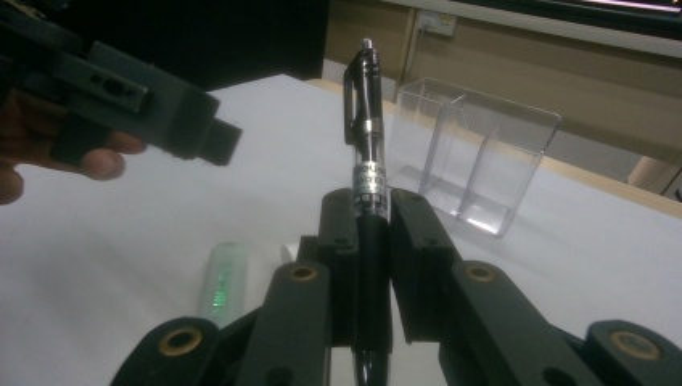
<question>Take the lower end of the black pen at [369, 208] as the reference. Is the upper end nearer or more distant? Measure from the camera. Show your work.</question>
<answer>Ends: upper [359, 39]; lower [379, 385]
Axis, lower to upper (right, down, forward): [-0.01, -0.85, 0.53]
Result: more distant</answer>
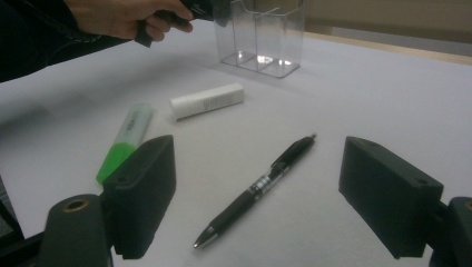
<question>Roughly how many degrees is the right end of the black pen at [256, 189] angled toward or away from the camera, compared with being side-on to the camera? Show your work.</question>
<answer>Ends: right [314, 134]; left [195, 248]
Axis, left to right (right, down, forward): [0.68, -0.49, 0.55]
Result: 32 degrees away</answer>
